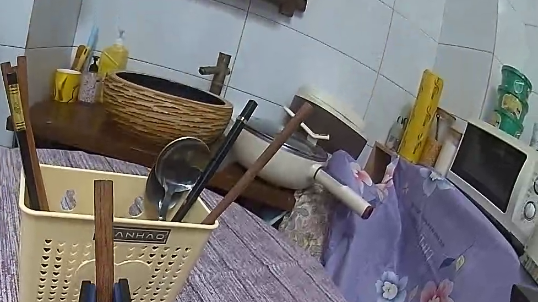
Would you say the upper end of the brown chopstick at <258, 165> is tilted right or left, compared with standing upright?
Right
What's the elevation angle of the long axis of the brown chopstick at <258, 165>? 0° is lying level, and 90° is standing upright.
66 degrees
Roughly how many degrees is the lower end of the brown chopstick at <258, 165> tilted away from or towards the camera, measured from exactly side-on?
1 degree towards
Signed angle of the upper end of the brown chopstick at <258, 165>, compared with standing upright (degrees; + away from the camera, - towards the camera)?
16
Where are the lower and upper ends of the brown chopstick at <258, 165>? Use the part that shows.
<204, 225> and <309, 103>
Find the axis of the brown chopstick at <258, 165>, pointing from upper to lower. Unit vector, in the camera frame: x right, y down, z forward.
(-0.66, 0.74, -0.07)
